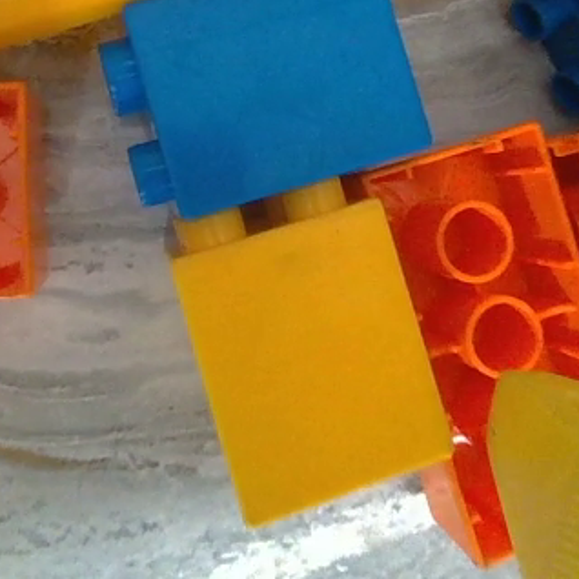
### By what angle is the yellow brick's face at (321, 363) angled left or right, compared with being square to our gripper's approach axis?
Right by 8 degrees

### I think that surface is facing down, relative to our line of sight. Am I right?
Yes

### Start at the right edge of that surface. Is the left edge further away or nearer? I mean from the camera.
Nearer

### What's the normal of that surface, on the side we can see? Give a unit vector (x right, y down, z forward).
(0.19, 0.11, -0.98)

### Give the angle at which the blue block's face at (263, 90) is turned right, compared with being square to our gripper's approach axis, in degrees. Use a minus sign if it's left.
9

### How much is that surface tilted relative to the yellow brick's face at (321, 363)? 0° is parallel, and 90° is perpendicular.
2 degrees

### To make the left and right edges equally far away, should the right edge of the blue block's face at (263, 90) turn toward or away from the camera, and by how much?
Turn it toward the camera by 10 degrees

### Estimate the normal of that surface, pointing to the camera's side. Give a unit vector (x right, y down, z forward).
(0.21, 0.13, -0.97)

